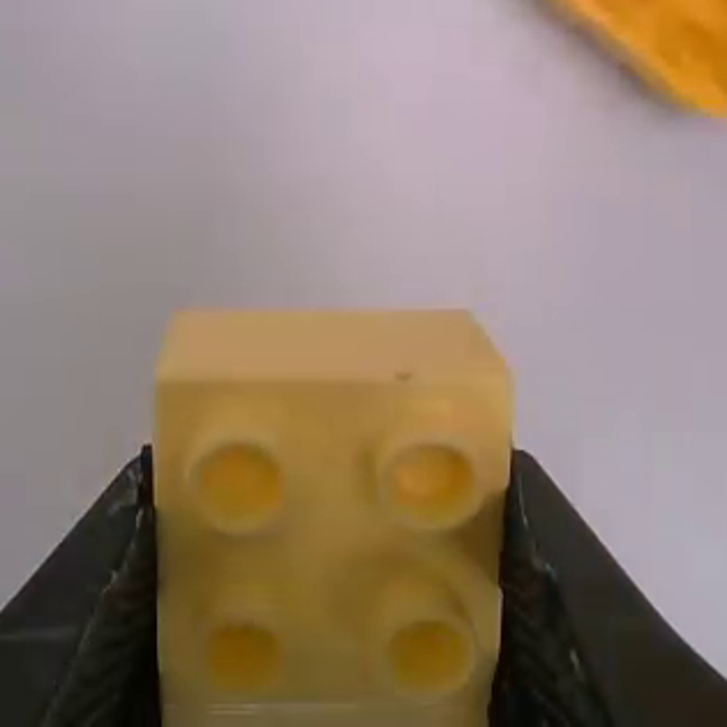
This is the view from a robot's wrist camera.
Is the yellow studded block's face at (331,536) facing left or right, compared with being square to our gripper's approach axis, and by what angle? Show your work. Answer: Normal (right, down, forward): (0.05, 0.24, -0.97)
Fingers: (-0.06, -0.61, 0.79)
Result: left by 1 deg
